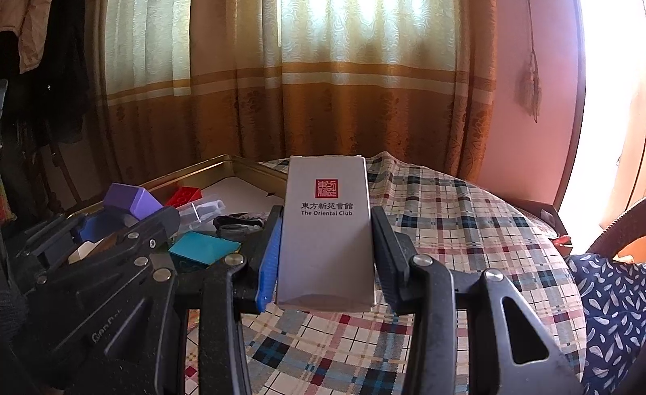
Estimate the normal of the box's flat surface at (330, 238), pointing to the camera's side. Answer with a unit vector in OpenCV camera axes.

[-0.03, -0.48, -0.88]

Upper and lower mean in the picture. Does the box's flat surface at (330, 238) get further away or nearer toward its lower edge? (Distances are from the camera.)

nearer

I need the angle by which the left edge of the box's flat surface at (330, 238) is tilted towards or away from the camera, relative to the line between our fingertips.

away by 1°

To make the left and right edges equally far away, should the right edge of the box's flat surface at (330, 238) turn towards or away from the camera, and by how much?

0°

